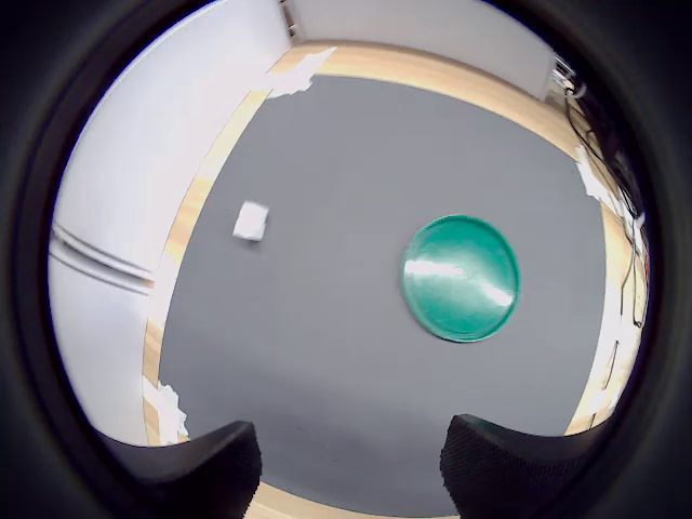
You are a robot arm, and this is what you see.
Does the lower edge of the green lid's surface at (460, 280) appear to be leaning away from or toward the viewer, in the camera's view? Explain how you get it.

Normal (right, down, forward): x=-0.13, y=-0.25, z=-0.96
Result: Toward.

